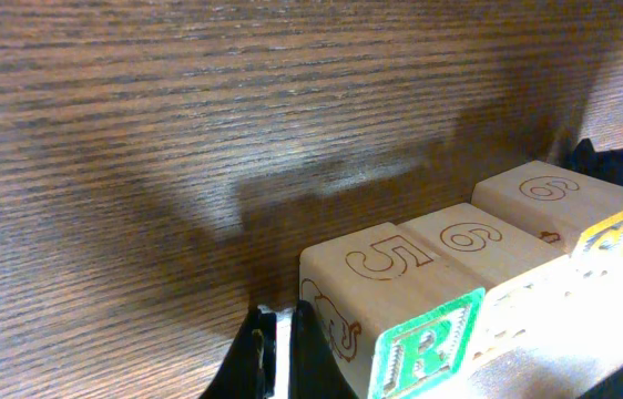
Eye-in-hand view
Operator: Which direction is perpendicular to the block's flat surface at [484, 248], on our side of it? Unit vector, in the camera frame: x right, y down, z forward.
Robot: (0.02, -0.86, -0.51)
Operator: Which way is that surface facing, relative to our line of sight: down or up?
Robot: up
